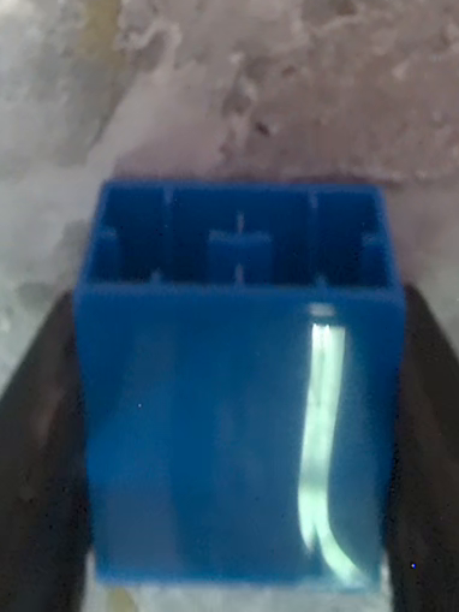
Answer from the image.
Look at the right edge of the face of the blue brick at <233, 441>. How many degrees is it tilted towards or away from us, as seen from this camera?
towards by 1°

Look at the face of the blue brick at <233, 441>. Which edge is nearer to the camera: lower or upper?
upper

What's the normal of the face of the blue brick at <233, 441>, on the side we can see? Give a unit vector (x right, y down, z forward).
(-0.02, 0.60, -0.80)

